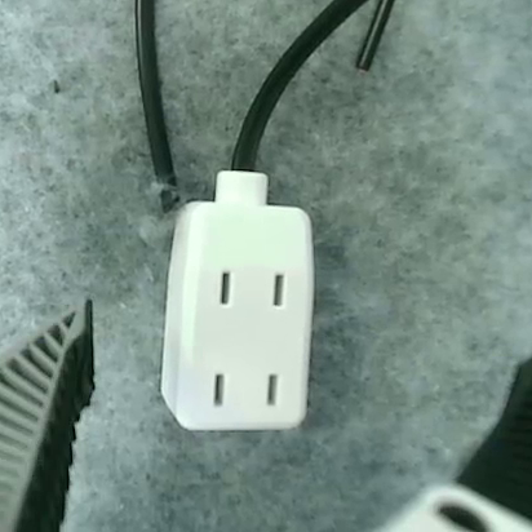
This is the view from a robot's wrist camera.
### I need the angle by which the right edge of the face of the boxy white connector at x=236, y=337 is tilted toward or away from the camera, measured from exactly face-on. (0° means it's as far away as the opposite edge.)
13° away

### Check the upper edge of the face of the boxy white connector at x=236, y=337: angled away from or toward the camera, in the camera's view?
Toward

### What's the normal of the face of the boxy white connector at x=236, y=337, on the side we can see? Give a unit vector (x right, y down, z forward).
[0.26, 0.12, -0.96]

